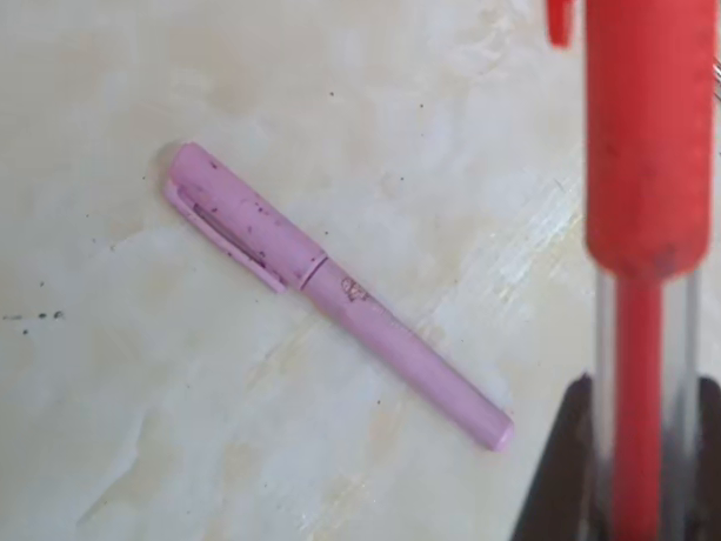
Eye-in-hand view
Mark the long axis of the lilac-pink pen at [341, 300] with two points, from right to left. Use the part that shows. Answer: [509, 438] and [169, 159]
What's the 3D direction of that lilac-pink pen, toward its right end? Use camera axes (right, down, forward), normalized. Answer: x=0.78, y=0.62, z=-0.05
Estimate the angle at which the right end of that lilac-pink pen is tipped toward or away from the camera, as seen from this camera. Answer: toward by 3 degrees
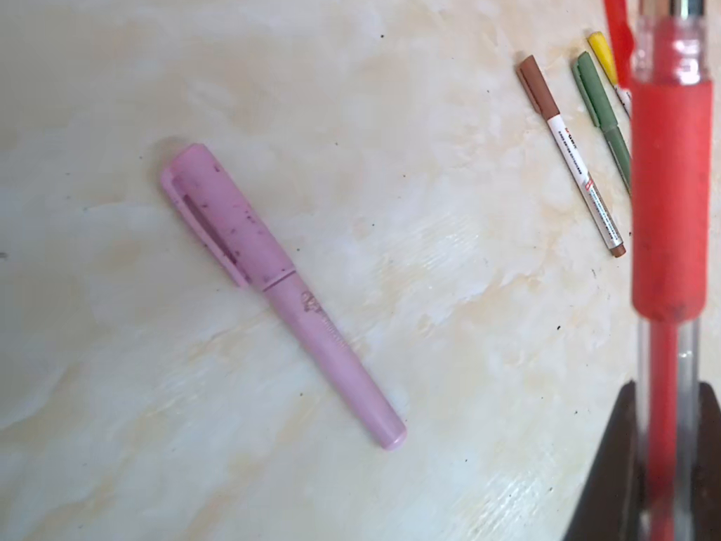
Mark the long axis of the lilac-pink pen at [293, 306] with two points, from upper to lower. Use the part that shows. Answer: [171, 153] and [402, 442]
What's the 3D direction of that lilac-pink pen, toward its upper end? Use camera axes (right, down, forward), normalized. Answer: x=-0.59, y=-0.81, z=-0.07
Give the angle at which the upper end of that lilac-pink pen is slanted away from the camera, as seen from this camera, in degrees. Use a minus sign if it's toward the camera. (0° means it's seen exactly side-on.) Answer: -3
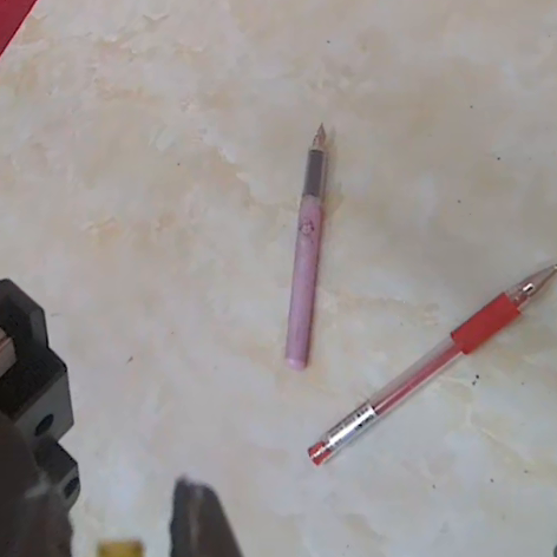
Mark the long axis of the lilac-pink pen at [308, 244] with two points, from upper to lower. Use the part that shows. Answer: [319, 125] and [295, 368]
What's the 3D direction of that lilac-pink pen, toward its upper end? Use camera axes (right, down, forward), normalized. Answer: x=0.14, y=-0.96, z=0.23
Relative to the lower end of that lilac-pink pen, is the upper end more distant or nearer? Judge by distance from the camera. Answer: more distant
